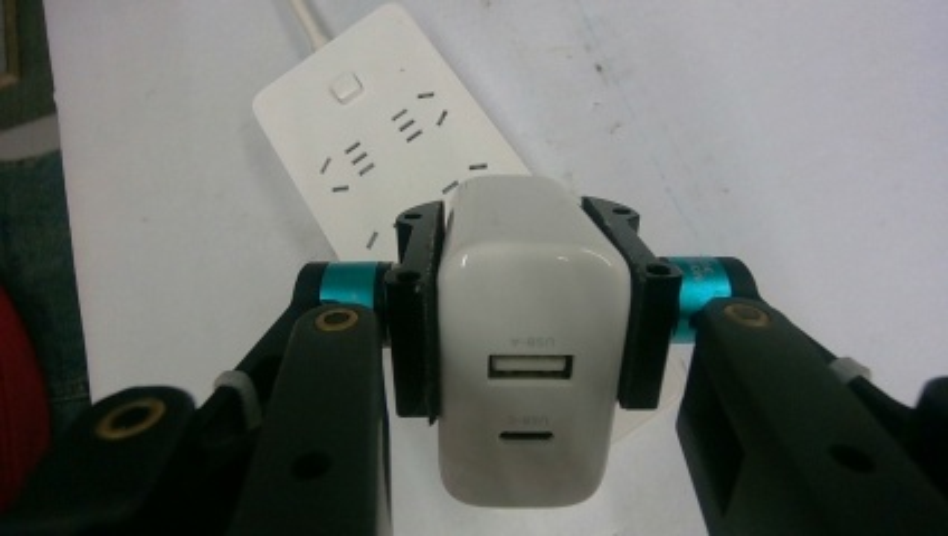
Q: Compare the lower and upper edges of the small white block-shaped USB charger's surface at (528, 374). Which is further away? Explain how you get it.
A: Normal (right, down, forward): (-0.02, 0.34, -0.94)
Result: the lower edge
